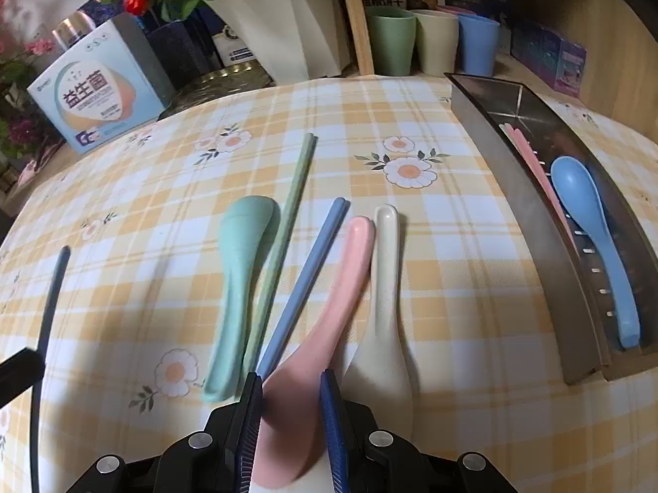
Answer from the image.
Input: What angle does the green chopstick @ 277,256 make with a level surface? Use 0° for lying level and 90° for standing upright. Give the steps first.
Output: Ends: upper 312,133; lower 245,380
Axis, lower to upper (right, down, forward): [0.13, -0.79, 0.60]
Up: [-0.13, -0.61, -0.78]
Result: 1°
